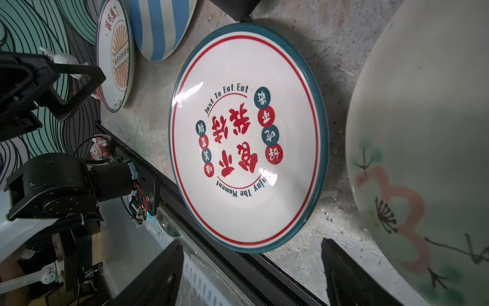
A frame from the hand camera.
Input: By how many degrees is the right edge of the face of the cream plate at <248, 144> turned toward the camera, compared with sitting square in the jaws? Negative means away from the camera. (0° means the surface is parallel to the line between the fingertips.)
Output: 37
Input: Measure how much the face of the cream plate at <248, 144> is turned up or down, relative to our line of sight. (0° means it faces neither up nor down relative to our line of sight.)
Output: 5° down
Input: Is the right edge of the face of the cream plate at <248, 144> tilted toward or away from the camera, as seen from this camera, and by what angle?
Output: 38° toward the camera
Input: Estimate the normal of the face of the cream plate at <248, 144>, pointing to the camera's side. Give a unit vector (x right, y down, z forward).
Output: (-0.63, 0.10, -0.77)
